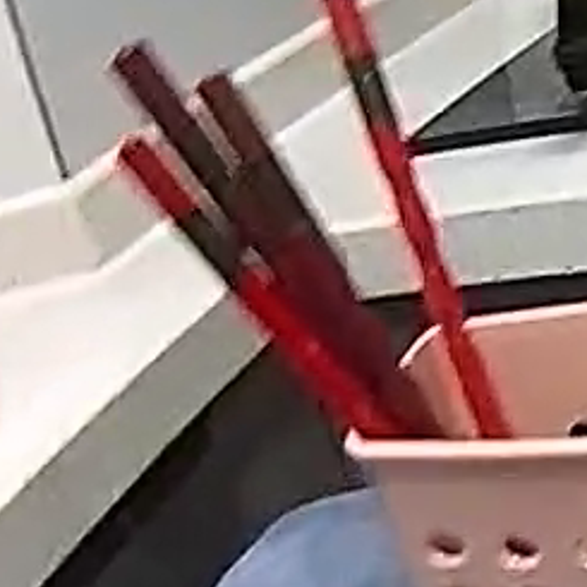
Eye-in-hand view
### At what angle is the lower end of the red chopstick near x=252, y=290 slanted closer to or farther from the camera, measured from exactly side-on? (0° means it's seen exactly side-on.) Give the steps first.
Ends: lower x=381, y=442; upper x=127, y=138
Axis, upper to lower (right, down, forward): (0.65, 0.76, 0.10)
Result: 5 degrees farther.

